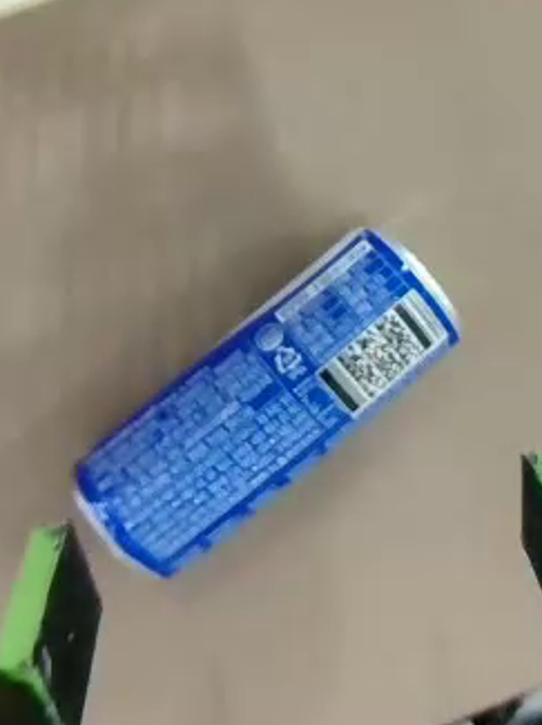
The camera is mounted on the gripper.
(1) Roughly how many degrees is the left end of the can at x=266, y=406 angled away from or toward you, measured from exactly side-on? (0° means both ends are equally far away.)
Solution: 3° away from me
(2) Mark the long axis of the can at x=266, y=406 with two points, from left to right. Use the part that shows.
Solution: x=104, y=540 and x=424, y=267
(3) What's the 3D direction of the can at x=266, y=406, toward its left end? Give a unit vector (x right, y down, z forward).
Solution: [-0.76, 0.65, 0.02]
